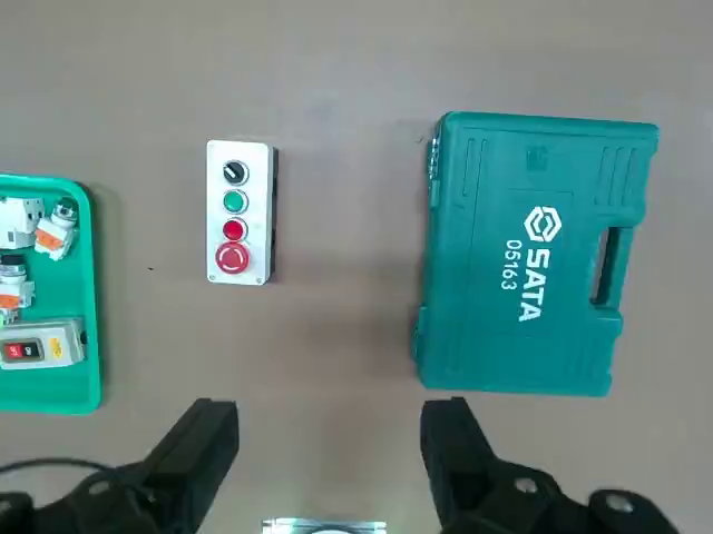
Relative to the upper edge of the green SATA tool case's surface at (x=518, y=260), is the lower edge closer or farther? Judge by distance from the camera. Farther.
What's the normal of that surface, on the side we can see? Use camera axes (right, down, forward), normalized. (0.00, 0.20, -0.98)
